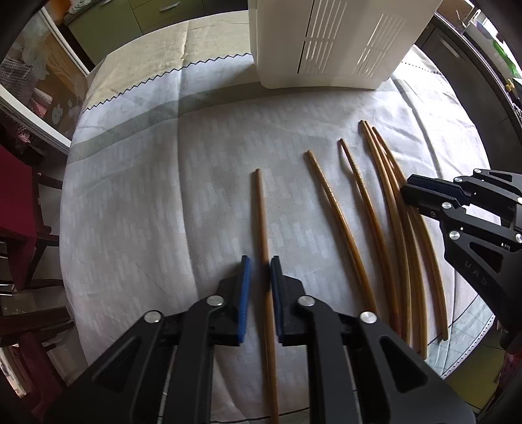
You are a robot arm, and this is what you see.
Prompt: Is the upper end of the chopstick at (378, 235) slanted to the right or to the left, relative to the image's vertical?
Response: left

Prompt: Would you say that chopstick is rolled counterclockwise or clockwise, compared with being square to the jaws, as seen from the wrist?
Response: CCW

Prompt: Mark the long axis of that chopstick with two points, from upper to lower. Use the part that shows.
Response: (341, 138) and (396, 336)

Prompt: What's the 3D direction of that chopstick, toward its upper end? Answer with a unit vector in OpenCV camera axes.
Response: (-0.29, -0.94, 0.16)

